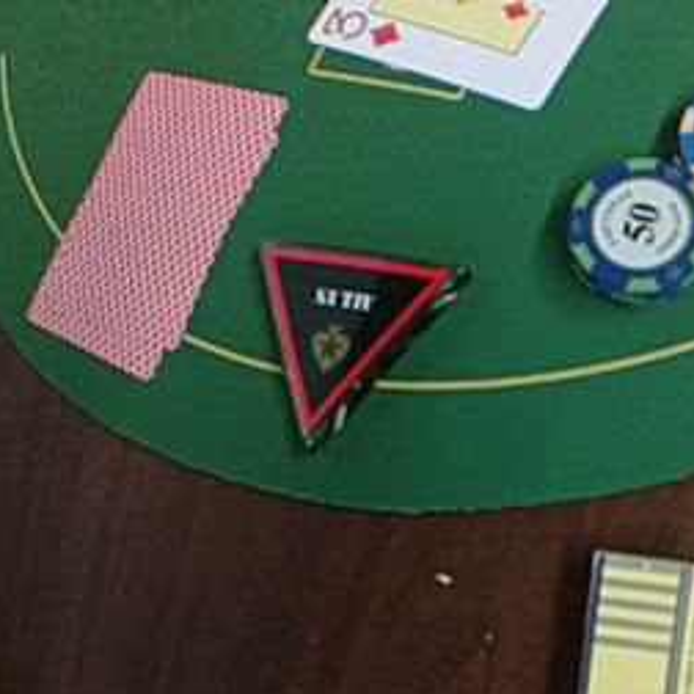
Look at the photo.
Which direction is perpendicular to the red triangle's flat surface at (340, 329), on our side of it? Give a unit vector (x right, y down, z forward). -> x=-0.36, y=-0.21, z=-0.91
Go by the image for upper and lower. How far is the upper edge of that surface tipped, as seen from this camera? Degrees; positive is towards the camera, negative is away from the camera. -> -14
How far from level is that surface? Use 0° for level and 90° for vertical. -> 0°.
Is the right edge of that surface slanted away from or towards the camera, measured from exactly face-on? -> Towards.
